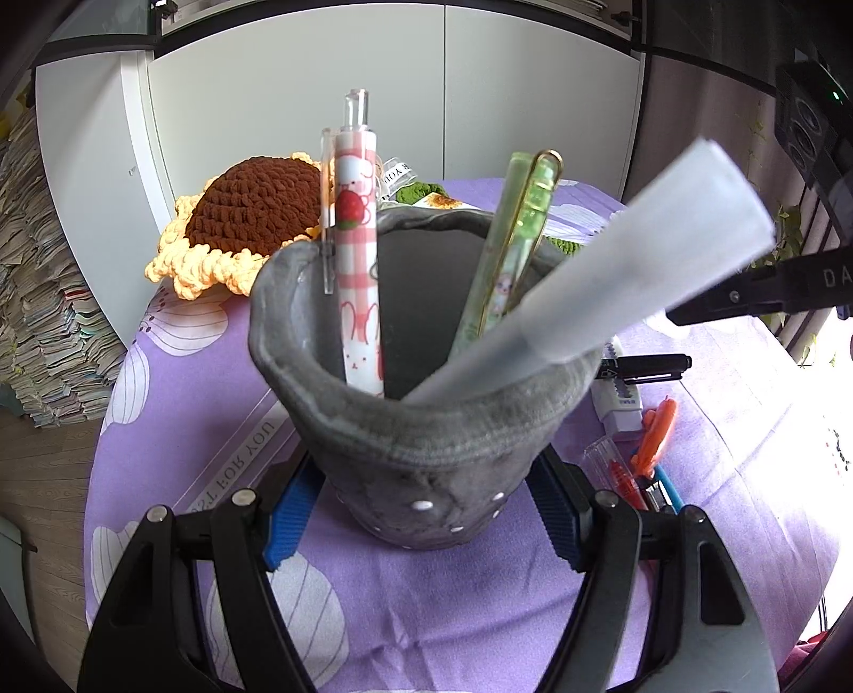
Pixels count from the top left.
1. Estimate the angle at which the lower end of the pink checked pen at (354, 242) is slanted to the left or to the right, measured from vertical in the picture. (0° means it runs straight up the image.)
2 degrees right
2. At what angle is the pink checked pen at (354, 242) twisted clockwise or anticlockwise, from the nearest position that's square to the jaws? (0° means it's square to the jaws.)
0 degrees
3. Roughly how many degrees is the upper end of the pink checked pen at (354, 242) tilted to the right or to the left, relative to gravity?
7 degrees right
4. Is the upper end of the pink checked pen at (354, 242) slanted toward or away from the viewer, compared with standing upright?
away
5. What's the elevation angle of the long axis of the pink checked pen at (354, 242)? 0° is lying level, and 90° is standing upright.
67 degrees
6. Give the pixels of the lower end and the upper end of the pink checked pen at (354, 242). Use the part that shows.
(364, 396) and (355, 89)
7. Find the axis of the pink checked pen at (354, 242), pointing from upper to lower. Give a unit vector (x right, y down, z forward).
[-0.01, 0.92, 0.39]
